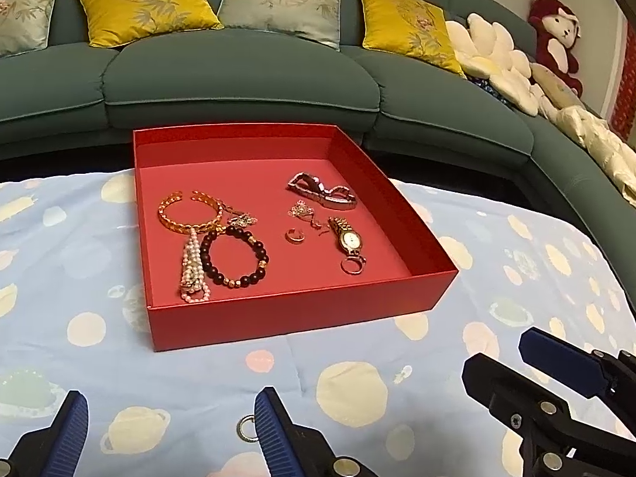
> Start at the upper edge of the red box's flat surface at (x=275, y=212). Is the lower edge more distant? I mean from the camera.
no
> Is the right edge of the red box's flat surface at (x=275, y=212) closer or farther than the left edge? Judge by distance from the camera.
farther
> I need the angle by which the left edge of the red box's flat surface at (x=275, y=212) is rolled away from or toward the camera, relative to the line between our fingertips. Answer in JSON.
{"direction": "away", "degrees": 3}
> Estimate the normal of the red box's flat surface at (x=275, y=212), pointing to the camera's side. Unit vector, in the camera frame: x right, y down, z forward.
x=0.25, y=-0.73, z=-0.64
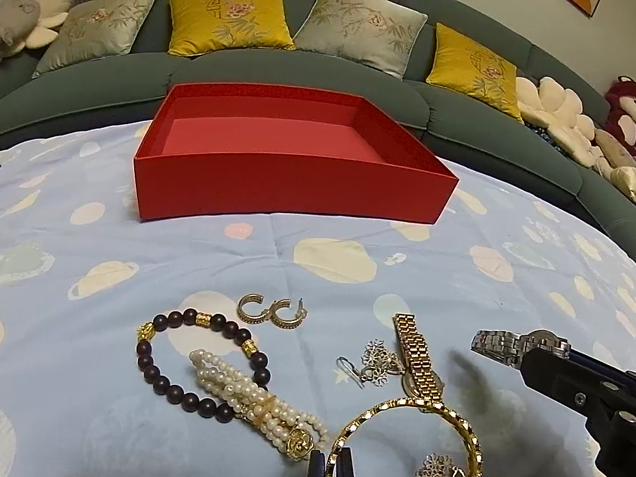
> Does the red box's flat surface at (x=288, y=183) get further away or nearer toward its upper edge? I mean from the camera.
nearer
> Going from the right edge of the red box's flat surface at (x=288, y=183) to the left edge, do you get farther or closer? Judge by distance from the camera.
closer
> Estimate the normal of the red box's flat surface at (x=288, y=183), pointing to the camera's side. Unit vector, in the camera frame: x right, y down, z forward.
x=0.22, y=0.65, z=-0.72
